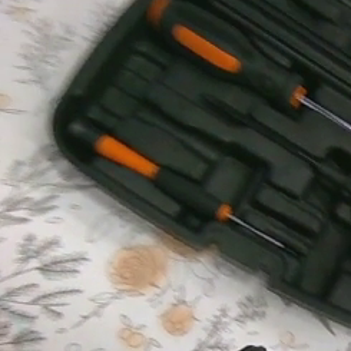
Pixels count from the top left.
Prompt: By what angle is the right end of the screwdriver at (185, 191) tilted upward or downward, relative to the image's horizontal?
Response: 30° down

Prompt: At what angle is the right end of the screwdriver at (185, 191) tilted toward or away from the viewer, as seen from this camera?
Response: 8° toward

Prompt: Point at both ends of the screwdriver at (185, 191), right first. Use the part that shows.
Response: (285, 249) and (70, 124)

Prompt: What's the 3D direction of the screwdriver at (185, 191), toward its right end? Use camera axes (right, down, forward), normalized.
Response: x=0.85, y=0.50, z=-0.16

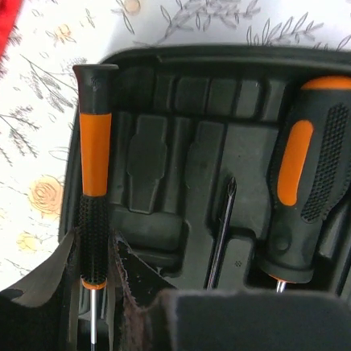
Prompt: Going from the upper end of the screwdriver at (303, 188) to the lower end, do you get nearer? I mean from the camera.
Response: no

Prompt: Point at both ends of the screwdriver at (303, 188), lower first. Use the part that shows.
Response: (281, 292) and (327, 76)

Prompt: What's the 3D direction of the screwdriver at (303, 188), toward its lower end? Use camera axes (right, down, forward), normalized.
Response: x=-0.07, y=0.97, z=0.24

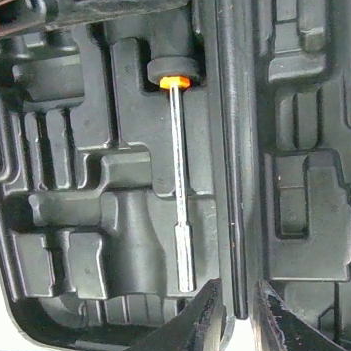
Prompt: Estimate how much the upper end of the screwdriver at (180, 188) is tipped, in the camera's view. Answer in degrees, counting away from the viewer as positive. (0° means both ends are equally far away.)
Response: -2

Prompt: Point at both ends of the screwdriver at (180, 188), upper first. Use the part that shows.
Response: (174, 76) and (186, 292)

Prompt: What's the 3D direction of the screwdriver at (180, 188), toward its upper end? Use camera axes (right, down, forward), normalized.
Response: x=-0.05, y=-1.00, z=0.00

